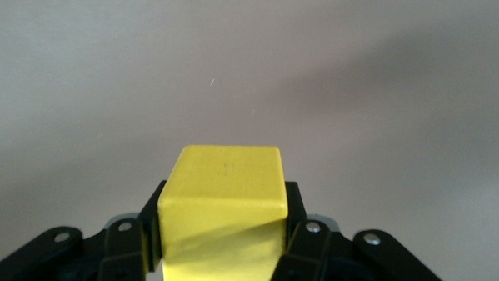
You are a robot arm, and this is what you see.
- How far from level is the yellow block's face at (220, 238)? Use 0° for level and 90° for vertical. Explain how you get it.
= Normal (right, down, forward): [-0.05, 0.45, -0.89]
Up: [0.02, 0.41, -0.91]
Result: 5 degrees.
